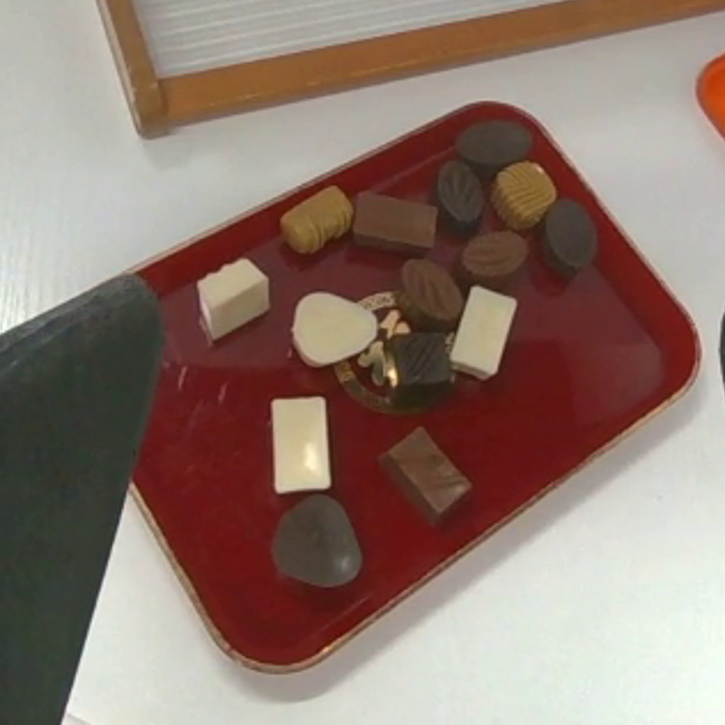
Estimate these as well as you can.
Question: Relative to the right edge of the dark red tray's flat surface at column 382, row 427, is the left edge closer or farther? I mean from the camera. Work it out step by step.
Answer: Normal (right, down, forward): [0.14, -0.31, -0.94]
Result: closer

